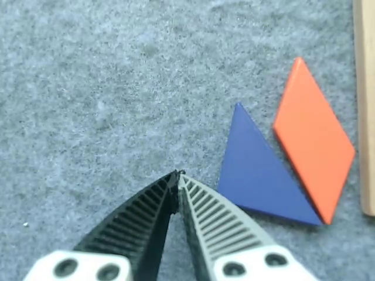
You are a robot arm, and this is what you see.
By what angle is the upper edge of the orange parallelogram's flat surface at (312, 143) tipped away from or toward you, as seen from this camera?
3° away from me

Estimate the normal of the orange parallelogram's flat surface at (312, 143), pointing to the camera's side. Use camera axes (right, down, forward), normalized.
(-0.15, -0.06, -0.99)

